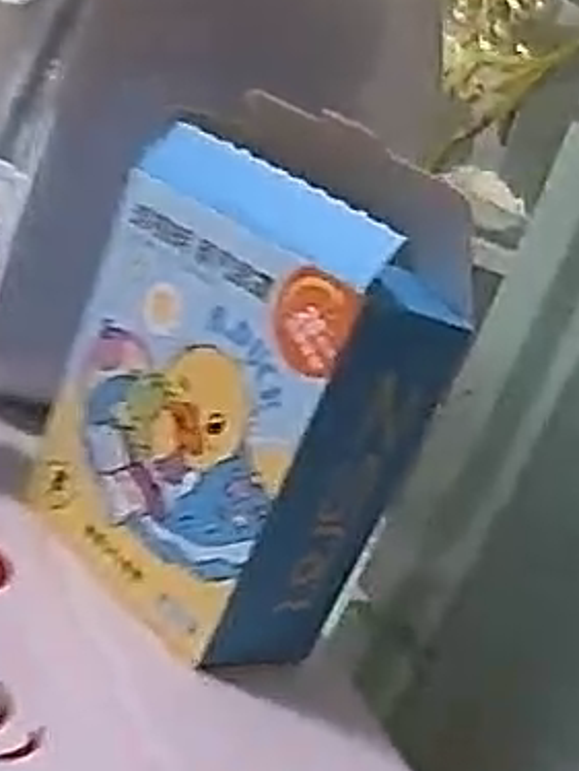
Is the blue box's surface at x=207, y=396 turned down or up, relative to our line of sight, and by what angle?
up by 5°
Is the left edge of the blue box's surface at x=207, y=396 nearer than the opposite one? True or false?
false
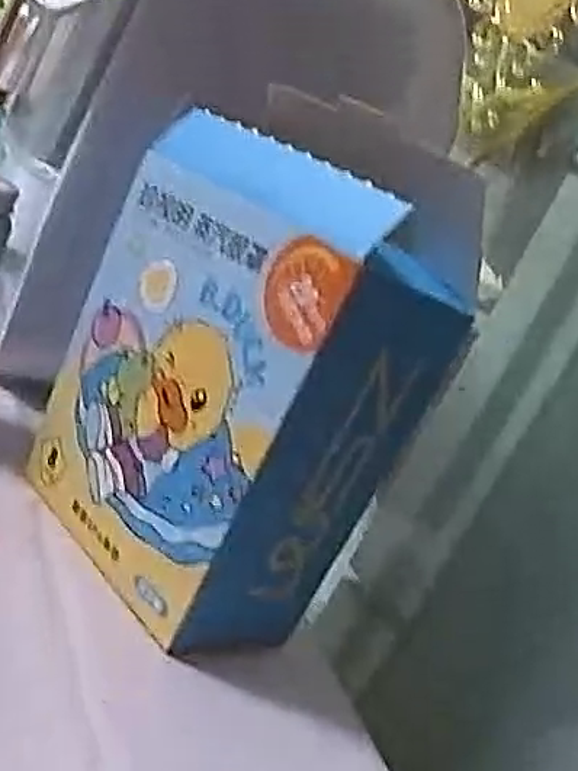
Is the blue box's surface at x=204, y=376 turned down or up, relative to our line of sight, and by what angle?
up by 11°
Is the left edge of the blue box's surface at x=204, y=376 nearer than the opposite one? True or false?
false
